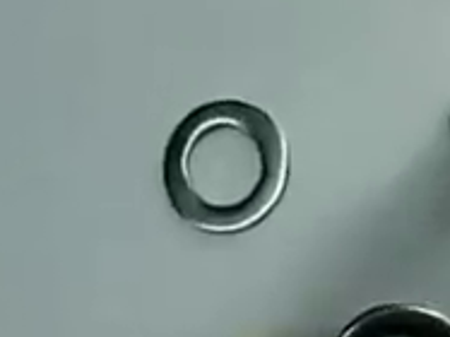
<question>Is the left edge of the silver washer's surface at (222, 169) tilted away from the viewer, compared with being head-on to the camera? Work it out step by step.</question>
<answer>Normal (right, down, forward): x=-0.30, y=-0.13, z=-0.95
Result: yes</answer>
